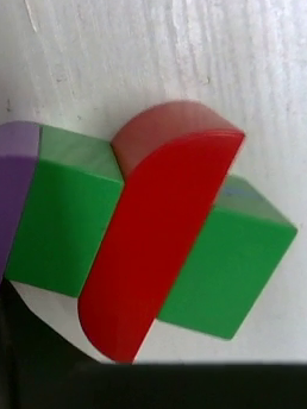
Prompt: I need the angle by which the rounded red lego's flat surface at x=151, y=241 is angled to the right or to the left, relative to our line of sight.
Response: Right by 11°.

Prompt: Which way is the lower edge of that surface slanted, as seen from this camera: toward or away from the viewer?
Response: Away.

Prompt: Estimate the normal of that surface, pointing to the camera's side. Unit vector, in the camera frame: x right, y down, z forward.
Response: x=0.18, y=0.41, z=-0.90

